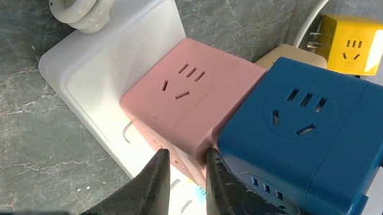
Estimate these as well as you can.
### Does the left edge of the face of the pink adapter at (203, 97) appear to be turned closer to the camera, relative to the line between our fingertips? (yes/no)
no

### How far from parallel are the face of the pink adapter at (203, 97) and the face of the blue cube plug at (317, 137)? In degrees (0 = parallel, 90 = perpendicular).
1°

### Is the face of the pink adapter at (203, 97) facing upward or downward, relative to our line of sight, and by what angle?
38° upward

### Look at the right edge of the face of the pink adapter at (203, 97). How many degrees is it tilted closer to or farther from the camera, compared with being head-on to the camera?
18° closer to the camera

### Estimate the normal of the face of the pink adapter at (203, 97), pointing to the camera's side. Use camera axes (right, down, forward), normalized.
[-0.28, -0.57, -0.77]

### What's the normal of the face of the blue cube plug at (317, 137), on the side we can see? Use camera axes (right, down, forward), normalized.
[-0.26, -0.57, -0.78]

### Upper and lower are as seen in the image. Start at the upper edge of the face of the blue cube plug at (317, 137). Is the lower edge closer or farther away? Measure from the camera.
closer

